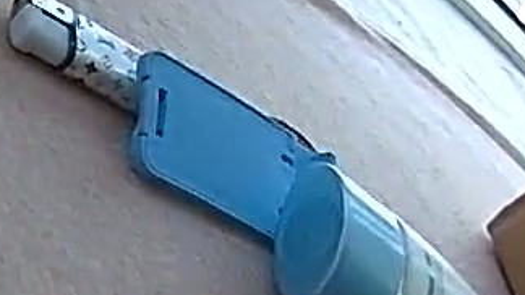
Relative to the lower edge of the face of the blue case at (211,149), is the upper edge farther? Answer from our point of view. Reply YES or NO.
YES
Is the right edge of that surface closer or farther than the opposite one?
Farther.
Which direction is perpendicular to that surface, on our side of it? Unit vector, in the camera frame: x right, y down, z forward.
[0.75, -0.23, -0.62]
